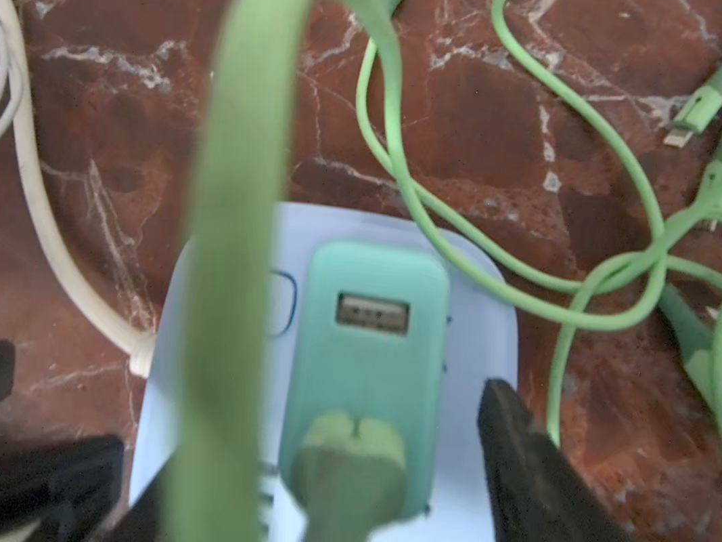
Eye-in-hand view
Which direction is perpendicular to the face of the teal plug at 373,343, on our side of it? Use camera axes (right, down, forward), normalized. (-0.09, 0.01, -1.00)
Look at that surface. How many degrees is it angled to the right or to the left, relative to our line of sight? 4° to the left
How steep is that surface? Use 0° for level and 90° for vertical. 3°
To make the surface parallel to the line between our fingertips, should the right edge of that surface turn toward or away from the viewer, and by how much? turn it 6° away from the viewer
